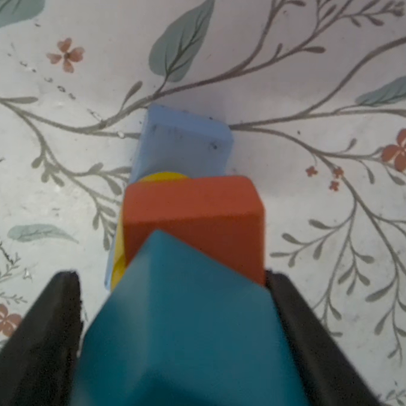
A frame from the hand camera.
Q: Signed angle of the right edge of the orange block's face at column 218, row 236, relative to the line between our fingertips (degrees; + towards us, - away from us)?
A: -1
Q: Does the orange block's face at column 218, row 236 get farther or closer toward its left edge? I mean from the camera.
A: Closer
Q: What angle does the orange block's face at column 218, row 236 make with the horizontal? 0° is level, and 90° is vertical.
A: 6 degrees
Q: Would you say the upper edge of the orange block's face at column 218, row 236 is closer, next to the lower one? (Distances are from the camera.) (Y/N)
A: Y
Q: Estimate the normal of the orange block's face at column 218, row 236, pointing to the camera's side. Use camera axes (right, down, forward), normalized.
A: [0.11, 0.42, -0.90]
